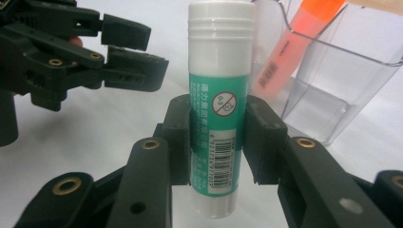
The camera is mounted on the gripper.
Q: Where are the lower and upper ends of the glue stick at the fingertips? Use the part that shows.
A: <214, 218> and <222, 0>
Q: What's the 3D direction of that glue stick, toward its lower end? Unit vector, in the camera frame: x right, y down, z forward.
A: (-0.01, 0.97, 0.23)
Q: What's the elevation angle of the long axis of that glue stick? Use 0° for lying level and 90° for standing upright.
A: 50 degrees
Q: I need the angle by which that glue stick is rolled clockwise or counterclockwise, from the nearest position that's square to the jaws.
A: 0 degrees
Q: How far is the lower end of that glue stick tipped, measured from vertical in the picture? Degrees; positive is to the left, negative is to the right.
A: 2
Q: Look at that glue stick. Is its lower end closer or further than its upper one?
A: Further
